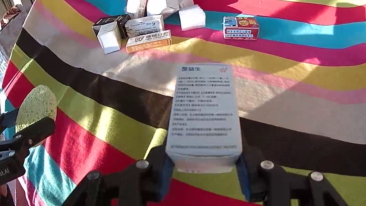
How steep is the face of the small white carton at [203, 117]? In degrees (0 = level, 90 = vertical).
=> 3°
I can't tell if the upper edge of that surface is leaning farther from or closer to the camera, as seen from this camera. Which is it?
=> Farther
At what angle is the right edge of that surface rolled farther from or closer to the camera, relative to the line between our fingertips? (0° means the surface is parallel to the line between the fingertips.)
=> 1° closer
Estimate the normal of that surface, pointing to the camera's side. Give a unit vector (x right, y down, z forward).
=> (-0.11, -0.54, -0.83)
